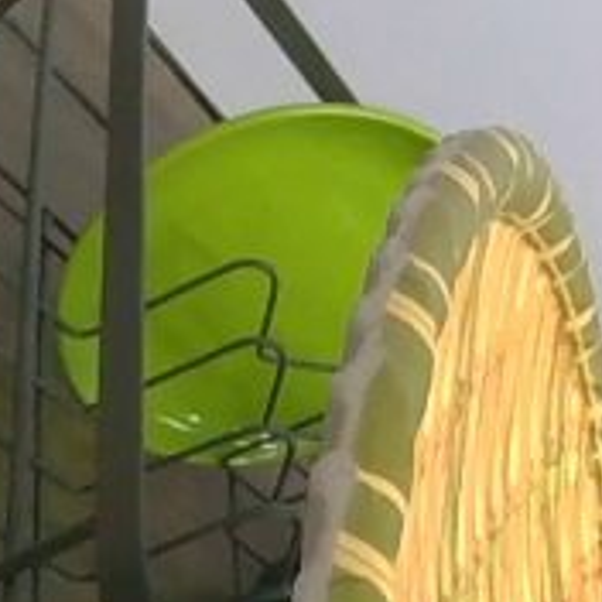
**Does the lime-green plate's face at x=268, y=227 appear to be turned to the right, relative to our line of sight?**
yes

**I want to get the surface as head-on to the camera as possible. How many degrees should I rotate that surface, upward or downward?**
turn it up by 28 degrees

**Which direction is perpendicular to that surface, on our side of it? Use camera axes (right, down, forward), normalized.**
(0.22, 0.50, -0.84)

